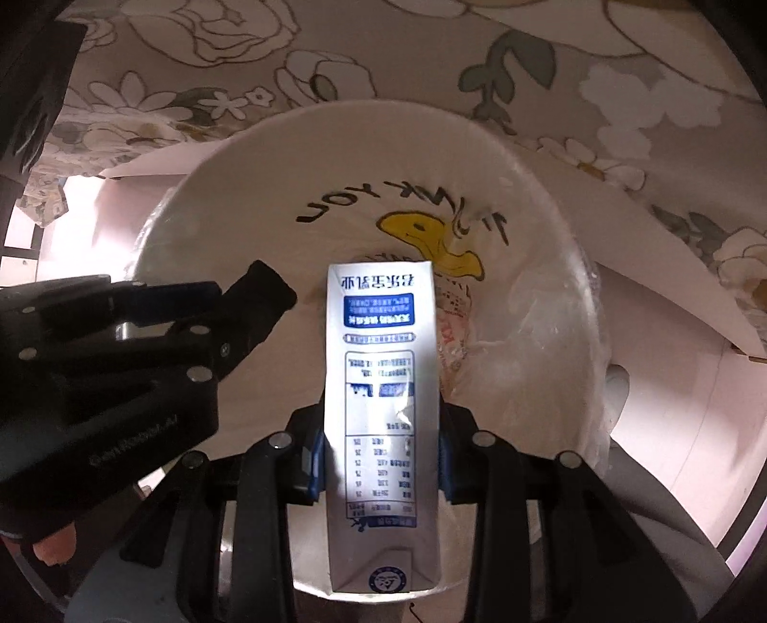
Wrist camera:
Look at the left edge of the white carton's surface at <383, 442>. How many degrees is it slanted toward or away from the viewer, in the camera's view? 2 degrees away
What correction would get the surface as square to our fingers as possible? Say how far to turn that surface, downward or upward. Turn it 34 degrees down
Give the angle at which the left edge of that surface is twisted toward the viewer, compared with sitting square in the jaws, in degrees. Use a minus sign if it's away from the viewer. -2
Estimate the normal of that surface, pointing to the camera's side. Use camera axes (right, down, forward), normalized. (-0.03, -0.34, -0.94)
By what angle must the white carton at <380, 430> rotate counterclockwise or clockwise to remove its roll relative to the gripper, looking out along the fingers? Turn it 2 degrees CW
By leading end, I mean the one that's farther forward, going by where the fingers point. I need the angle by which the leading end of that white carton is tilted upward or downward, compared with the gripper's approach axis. 56 degrees up
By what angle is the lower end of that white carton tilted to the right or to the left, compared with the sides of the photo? 1 degree right
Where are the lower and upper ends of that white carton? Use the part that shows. <385, 593> and <376, 262>
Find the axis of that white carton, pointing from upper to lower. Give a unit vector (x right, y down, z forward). (0.03, 0.94, -0.34)
